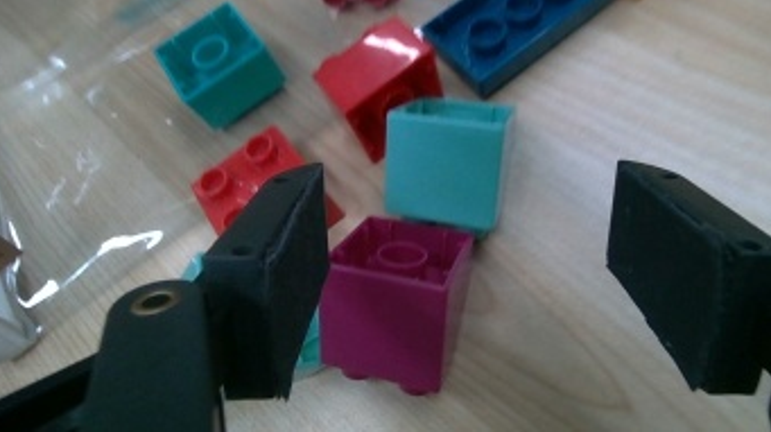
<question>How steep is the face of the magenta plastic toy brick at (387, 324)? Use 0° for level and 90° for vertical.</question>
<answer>39 deg</answer>
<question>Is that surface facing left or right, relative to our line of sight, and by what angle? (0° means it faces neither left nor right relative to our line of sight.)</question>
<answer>left by 21 deg</answer>
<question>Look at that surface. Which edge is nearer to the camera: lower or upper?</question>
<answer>the upper edge</answer>
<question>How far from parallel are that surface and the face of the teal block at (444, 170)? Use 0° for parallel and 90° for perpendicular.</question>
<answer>2 deg</answer>
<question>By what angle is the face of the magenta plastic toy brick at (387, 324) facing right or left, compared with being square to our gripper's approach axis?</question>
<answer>left by 14 deg</answer>
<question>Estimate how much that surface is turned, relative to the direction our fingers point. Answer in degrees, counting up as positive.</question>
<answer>5</answer>
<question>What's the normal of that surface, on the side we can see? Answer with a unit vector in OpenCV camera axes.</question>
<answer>(-0.31, 0.32, -0.89)</answer>
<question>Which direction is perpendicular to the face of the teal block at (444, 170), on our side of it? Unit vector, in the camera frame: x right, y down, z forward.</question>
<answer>(-0.30, 0.35, -0.88)</answer>
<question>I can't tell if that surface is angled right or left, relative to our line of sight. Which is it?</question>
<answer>left</answer>
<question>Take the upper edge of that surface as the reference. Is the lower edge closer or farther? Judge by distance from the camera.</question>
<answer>farther</answer>
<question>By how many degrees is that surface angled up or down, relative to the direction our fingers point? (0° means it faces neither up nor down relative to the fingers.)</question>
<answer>up by 3 deg</answer>
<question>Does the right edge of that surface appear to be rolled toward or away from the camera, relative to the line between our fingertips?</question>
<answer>toward the camera</answer>
